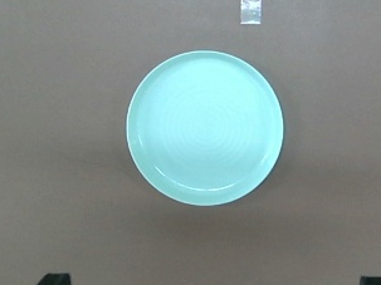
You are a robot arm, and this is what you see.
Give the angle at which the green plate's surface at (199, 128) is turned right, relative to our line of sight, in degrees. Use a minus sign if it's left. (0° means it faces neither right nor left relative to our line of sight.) -6
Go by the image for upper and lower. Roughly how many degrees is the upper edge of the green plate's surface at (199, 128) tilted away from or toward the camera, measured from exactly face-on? Toward the camera by 8 deg
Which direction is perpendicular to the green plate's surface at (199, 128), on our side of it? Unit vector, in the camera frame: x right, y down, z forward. x=-0.11, y=0.16, z=-0.98
